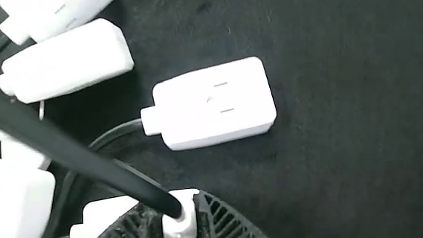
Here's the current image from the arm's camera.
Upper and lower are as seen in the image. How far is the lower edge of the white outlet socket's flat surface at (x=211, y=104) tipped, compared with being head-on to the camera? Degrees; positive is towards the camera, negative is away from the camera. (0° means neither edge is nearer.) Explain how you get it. Normal (right, down, forward): x=-0.04, y=-0.19, z=-0.98
Result: 13
